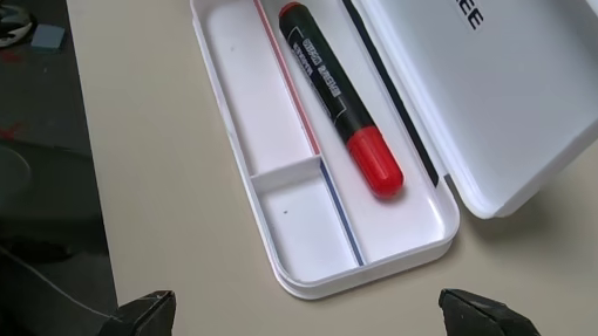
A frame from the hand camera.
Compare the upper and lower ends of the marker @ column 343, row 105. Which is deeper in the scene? the upper end
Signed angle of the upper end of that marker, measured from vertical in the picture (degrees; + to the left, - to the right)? 30
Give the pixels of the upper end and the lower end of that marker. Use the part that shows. column 285, row 5 and column 395, row 195
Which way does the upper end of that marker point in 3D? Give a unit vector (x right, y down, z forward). [-0.41, -0.78, 0.48]
